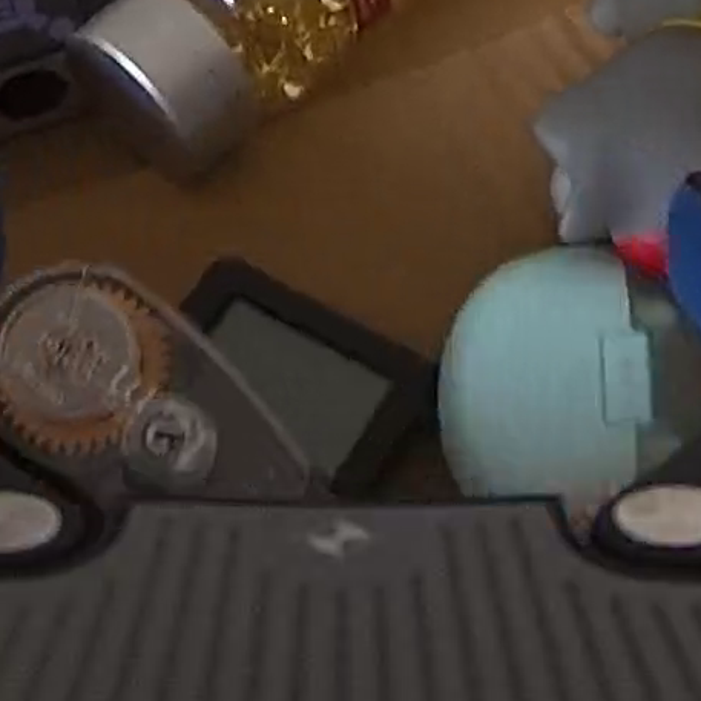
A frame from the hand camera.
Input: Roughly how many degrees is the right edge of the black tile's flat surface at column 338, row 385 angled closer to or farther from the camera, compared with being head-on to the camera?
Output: 2° closer
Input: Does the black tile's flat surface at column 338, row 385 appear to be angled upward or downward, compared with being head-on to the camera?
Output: Up
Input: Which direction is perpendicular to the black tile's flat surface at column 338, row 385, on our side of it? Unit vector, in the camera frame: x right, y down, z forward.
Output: (-0.03, -0.33, -0.94)
